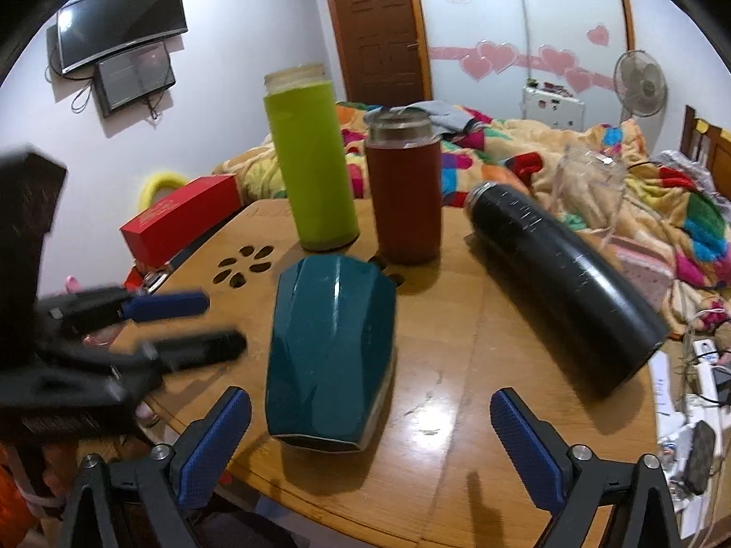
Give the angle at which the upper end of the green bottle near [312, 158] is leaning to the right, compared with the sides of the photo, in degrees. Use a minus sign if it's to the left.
-13
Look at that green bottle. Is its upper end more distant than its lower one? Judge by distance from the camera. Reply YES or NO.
NO
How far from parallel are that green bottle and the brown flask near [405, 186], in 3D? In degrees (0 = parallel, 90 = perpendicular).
3°
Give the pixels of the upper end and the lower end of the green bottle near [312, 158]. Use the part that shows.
[291, 67] and [334, 251]
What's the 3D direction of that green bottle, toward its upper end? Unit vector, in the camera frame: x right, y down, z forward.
[-0.14, -0.77, -0.62]
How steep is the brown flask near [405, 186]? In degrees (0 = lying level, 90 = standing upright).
88°
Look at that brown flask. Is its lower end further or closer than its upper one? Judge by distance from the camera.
further
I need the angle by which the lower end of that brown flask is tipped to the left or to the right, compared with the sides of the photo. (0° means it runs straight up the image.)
2° right
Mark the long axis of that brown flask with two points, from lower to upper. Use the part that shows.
[407, 265] and [401, 107]
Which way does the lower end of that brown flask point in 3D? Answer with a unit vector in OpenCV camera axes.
[0.10, 0.78, 0.62]
